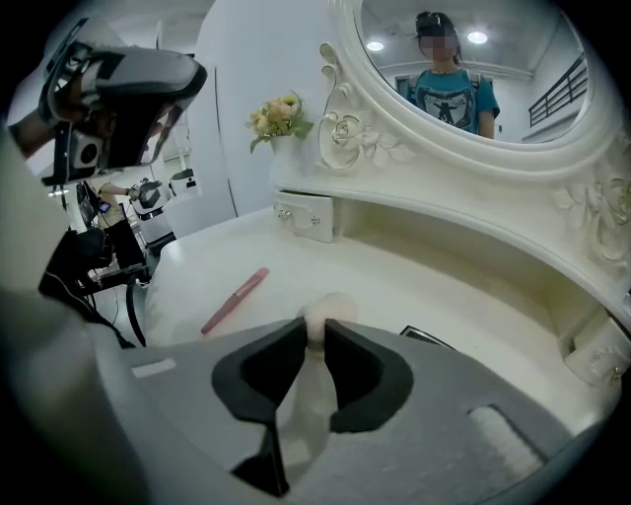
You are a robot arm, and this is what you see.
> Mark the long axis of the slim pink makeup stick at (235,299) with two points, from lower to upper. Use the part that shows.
(202,333) and (267,268)
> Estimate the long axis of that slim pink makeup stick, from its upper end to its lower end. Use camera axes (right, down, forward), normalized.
[-0.37, 0.50, -0.78]
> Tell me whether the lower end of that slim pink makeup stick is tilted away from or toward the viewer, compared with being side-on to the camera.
toward the viewer
